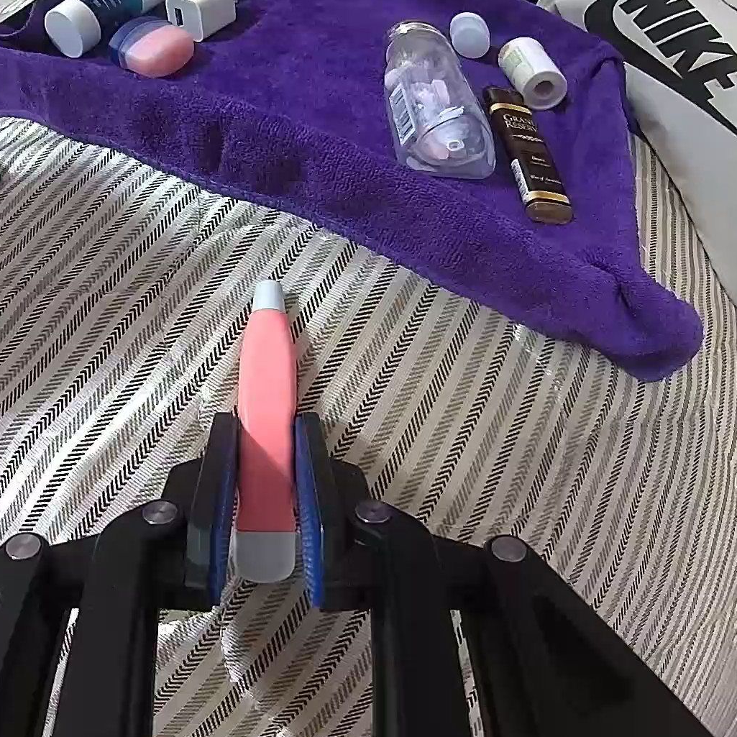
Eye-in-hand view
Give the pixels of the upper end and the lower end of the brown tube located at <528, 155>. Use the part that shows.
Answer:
<495, 85> and <555, 226>
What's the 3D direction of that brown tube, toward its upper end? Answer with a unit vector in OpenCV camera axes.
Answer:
(-0.05, -0.96, 0.29)
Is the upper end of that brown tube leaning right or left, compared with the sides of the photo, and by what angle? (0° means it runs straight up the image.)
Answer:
left by 23°
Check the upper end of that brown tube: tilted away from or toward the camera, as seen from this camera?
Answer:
away from the camera
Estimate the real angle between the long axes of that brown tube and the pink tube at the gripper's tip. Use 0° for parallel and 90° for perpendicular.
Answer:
4°
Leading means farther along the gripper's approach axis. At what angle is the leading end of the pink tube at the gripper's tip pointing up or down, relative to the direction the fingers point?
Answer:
up by 47°
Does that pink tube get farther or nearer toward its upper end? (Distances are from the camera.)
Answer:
farther
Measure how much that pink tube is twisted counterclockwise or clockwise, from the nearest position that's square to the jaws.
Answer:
clockwise by 1°
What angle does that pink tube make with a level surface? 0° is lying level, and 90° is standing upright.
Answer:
2°
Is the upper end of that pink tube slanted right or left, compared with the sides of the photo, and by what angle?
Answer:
right by 1°
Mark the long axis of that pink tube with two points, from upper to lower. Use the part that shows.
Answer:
<268, 280> and <265, 583>
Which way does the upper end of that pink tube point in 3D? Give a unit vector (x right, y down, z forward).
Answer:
(-0.08, -0.93, 0.35)
